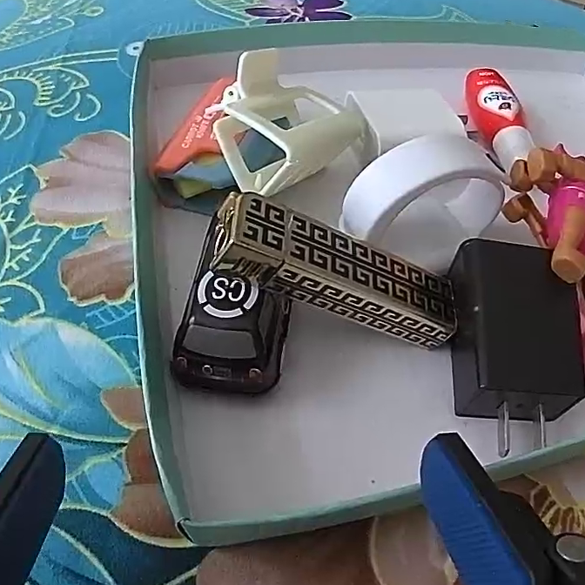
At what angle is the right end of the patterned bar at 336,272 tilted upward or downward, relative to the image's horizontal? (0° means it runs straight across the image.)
down by 25 degrees
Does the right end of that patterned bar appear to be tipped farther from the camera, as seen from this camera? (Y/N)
Y
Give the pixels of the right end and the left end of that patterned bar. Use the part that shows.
454,329 and 215,216
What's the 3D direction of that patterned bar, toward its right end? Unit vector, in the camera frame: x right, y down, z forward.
(0.85, 0.37, 0.36)
